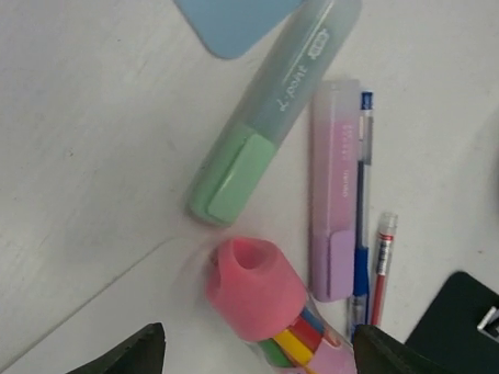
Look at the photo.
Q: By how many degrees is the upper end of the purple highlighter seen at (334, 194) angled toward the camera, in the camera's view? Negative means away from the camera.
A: 13
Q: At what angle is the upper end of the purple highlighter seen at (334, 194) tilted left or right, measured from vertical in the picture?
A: 2° right.
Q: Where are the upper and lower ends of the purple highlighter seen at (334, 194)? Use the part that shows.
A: (339, 79) and (329, 301)
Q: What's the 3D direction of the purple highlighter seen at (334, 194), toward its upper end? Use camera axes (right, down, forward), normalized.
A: [-0.03, -0.98, -0.20]
